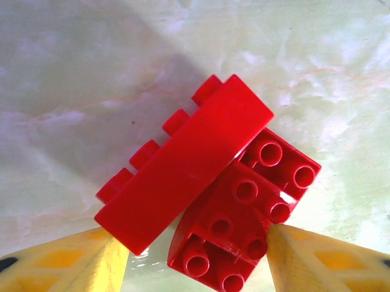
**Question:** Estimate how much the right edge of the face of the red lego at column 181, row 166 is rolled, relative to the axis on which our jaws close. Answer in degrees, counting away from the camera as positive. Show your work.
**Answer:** Normal (right, down, forward): [0.04, 0.04, -1.00]
Line between the fingertips: [1.00, 0.01, -0.02]
Result: 3

